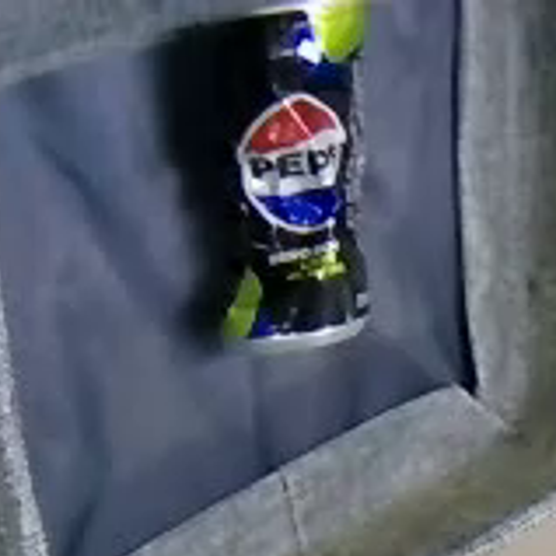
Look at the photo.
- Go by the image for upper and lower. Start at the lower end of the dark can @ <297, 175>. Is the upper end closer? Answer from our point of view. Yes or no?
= yes
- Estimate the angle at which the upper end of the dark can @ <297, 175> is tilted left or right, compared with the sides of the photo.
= left by 1°
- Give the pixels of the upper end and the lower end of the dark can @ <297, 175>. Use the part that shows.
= <299, 4> and <306, 347>
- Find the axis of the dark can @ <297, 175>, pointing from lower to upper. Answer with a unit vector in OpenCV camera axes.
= (-0.12, -0.97, -0.22)
